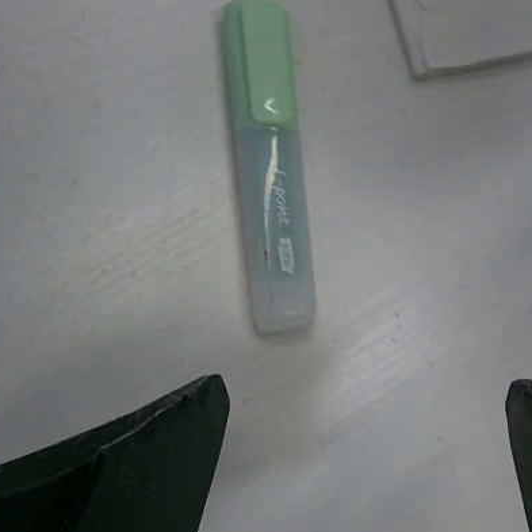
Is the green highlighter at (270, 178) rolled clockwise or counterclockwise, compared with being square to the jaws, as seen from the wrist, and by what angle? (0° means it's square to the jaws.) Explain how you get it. Ends: upper (249, 0); lower (289, 330)
Axis, lower to upper (right, down, forward): [-0.11, -0.99, 0.00]
Fingers: [0.15, -0.69, 0.70]
Result: 8 deg counterclockwise
